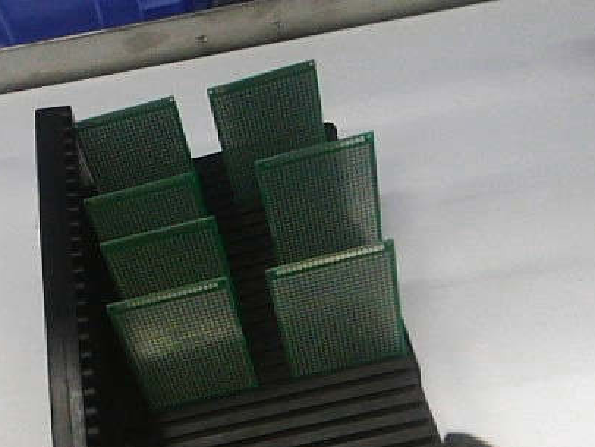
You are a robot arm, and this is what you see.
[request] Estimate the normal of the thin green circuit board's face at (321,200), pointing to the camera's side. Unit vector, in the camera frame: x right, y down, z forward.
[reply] x=0.21, y=0.58, z=-0.79
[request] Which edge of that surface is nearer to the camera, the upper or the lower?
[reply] upper
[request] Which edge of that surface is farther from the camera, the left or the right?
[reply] right
